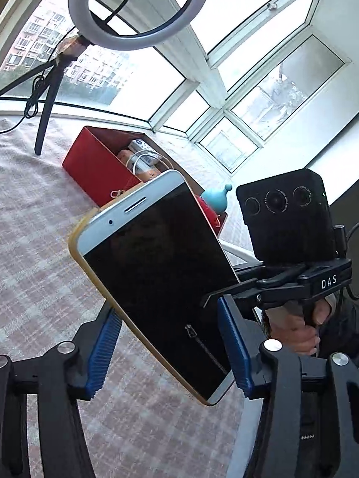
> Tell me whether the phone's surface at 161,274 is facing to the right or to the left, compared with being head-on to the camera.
Right
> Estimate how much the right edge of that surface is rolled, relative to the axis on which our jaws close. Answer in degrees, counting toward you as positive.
-34
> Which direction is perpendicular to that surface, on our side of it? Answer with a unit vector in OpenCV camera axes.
[0.61, -0.07, -0.79]
